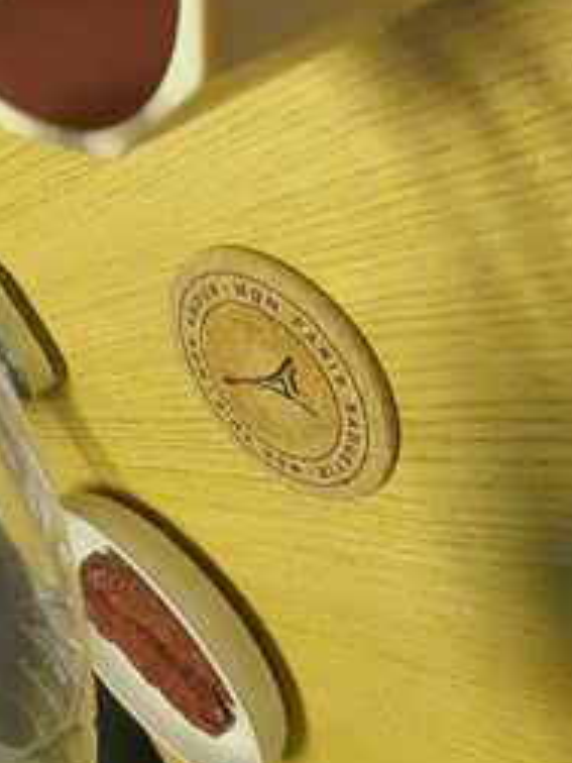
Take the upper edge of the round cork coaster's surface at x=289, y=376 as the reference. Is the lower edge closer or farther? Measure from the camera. farther
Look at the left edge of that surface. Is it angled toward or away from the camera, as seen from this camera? away from the camera
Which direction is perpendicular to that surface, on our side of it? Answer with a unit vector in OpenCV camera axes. [-0.70, 0.47, -0.54]
